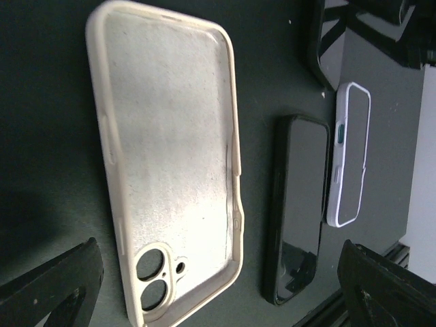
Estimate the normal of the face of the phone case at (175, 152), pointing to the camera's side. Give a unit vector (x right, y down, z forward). (0.69, 0.10, -0.72)
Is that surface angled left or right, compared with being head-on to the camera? right
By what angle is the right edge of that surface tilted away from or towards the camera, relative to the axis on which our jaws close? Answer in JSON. {"direction": "away", "degrees": 44}
